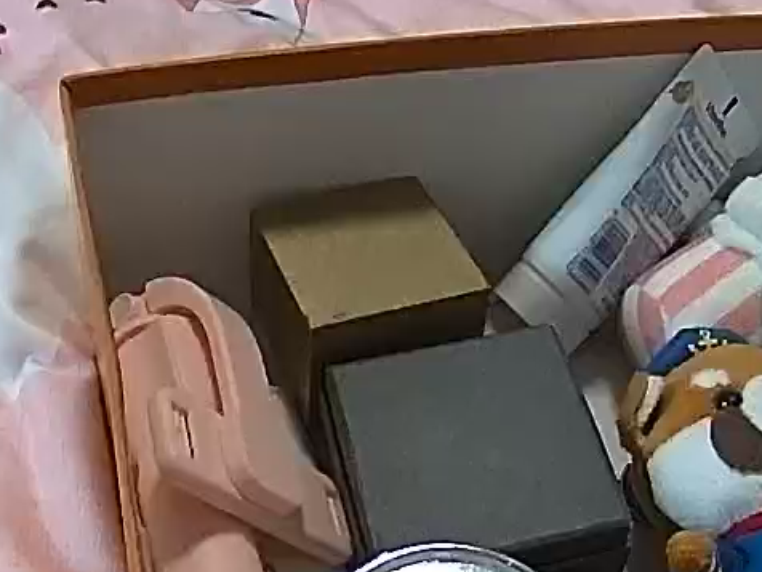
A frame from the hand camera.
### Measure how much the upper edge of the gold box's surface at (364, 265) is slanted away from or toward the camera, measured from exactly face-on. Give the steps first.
Normal (right, down, forward): x=0.05, y=-0.73, z=-0.68
Result: away by 48°

